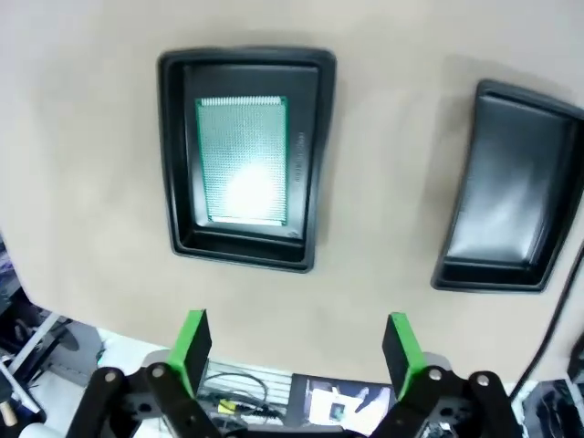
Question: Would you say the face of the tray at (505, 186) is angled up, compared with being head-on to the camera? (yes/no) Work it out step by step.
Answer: Normal (right, down, forward): (-0.14, 0.46, -0.88)
Result: No

